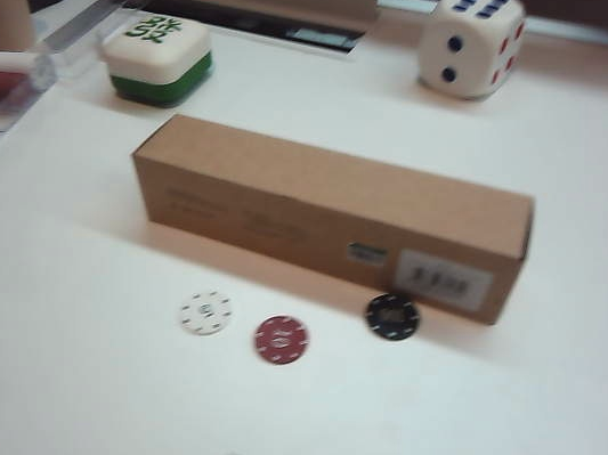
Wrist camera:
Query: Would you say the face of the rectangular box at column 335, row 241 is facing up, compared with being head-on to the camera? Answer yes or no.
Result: no
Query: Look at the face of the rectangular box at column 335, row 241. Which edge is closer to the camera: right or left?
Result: the right edge
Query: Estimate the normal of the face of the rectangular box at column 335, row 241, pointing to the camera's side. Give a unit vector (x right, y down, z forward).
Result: (-0.38, 0.60, -0.71)
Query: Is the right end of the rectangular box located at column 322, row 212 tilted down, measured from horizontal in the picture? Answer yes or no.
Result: yes
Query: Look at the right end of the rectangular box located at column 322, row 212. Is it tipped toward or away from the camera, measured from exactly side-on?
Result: toward the camera
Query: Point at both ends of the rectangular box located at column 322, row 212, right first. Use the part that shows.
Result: column 520, row 269 and column 133, row 156
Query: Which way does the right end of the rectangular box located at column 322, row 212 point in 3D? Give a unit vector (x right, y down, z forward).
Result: (0.92, 0.28, -0.29)
